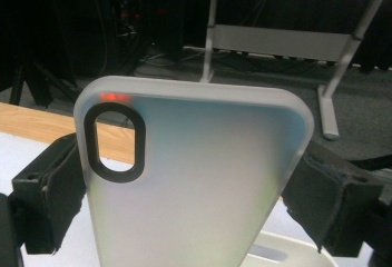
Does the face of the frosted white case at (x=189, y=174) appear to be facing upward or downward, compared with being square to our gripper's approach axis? Downward.
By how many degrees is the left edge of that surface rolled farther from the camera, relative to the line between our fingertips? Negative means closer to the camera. 3
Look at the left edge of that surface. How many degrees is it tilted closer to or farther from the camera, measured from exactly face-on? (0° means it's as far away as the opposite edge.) Closer to the camera by 5 degrees.
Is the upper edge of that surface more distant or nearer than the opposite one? Nearer.
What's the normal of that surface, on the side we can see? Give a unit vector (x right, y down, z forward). [0.10, 0.54, -0.84]
